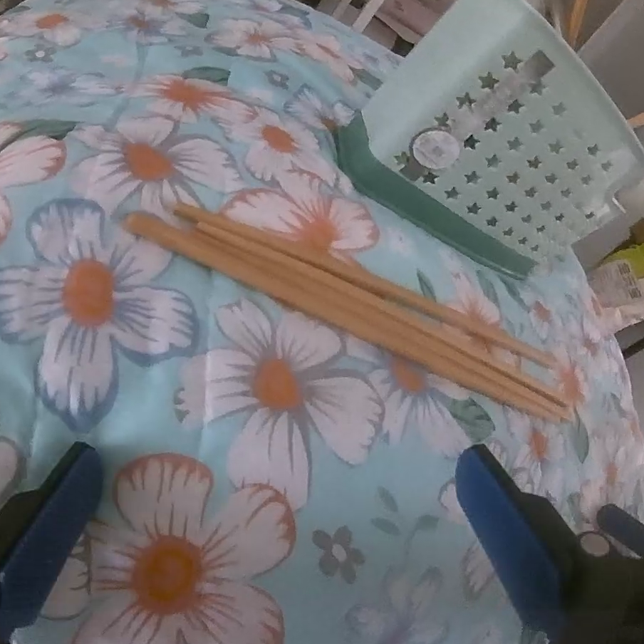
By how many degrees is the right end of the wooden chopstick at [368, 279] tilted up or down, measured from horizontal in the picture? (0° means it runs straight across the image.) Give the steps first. Ends: right [554, 366]; left [175, 205]
Result: Down by 23°
